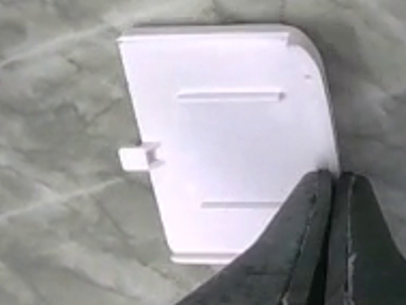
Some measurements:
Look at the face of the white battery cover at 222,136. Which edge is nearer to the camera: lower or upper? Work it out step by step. Normal (right, down, forward): x=-0.27, y=0.57, z=-0.78
Result: the upper edge
